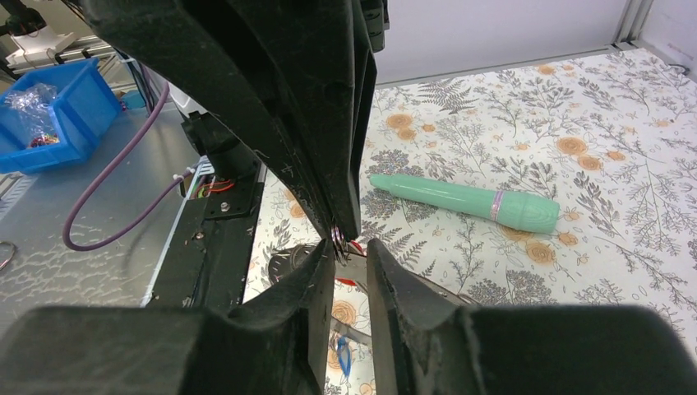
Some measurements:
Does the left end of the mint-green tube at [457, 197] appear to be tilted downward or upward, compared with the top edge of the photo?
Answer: Up.
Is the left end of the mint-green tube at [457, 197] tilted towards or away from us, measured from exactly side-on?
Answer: Away.
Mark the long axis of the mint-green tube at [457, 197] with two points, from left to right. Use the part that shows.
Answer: [370, 178] and [557, 220]
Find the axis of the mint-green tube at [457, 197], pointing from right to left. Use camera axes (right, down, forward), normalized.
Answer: [-0.84, -0.22, 0.50]
